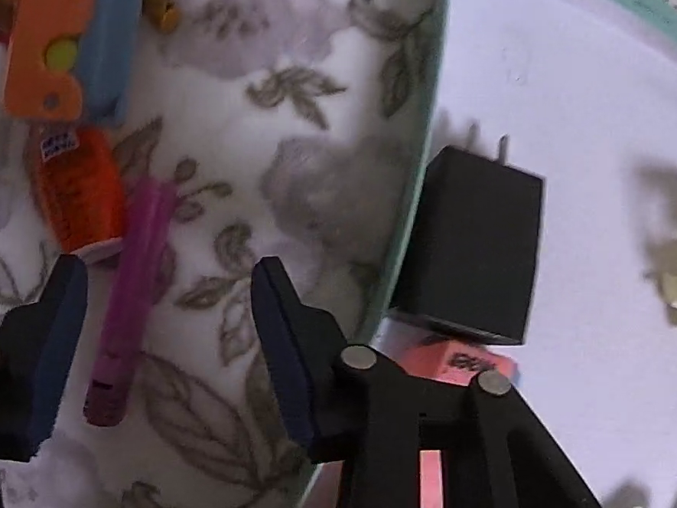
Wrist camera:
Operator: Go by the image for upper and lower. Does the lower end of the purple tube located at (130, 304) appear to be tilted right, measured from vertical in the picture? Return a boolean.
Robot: False
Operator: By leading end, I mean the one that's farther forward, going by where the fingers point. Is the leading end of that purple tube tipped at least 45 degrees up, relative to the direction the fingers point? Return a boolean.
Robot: True
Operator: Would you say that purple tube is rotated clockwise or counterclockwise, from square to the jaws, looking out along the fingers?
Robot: Clockwise.
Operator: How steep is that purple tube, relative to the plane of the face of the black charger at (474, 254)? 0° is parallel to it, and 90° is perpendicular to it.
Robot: 4 degrees.
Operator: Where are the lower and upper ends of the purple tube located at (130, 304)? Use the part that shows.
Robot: (100, 426) and (160, 180)
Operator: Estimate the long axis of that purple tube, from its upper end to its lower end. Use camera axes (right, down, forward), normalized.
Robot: [-0.14, 0.98, -0.14]
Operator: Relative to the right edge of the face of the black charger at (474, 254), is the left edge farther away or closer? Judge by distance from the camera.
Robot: Closer.
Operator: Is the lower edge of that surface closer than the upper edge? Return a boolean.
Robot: True
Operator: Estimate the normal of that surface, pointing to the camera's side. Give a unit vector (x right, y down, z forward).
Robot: [0.18, -0.18, -0.97]
